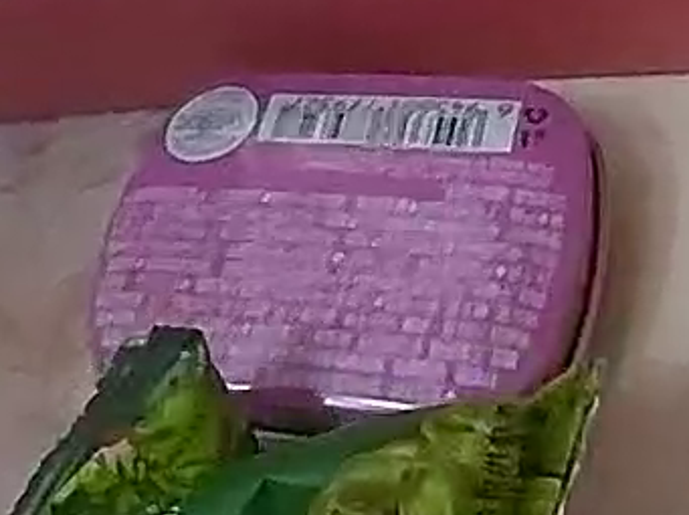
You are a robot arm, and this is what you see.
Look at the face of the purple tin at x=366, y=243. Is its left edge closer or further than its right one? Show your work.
Normal (right, down, forward): (-0.25, -0.50, -0.83)
Result: Further
